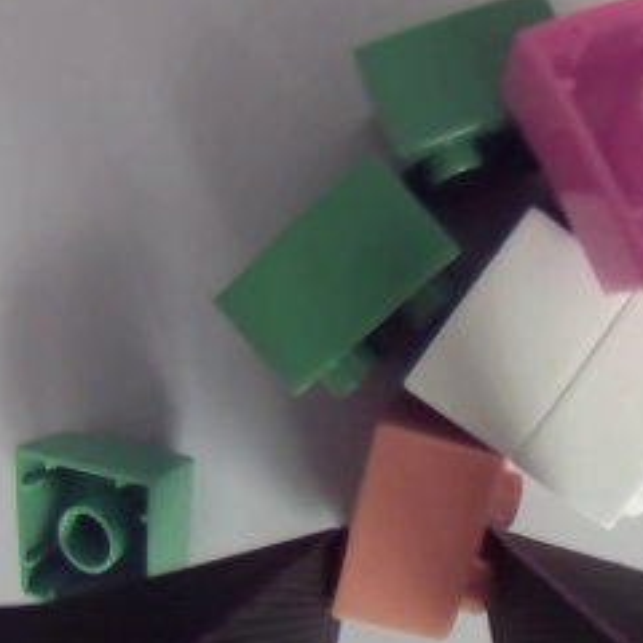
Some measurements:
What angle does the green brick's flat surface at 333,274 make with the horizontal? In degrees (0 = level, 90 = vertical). 1°.
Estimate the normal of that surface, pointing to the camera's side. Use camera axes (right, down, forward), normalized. [-0.17, 0.00, -0.99]
